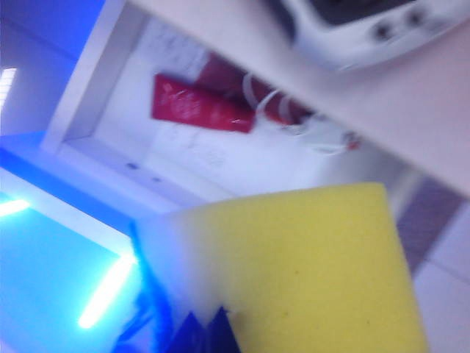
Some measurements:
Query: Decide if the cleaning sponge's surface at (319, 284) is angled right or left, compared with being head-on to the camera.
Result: right
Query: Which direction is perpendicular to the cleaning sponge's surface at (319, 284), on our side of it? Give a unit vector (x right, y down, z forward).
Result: x=0.41, y=-0.34, z=-0.85
